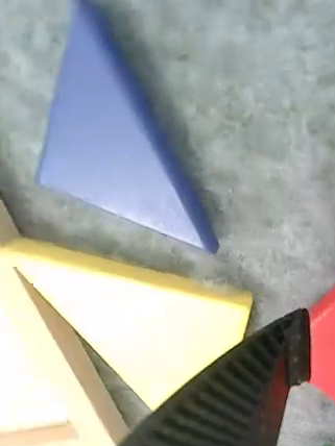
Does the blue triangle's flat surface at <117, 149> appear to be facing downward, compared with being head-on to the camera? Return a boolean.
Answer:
True
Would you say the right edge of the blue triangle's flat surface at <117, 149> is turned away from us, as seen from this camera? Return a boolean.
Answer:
False
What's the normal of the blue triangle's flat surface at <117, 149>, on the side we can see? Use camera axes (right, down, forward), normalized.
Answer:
x=-0.31, y=0.41, z=-0.86
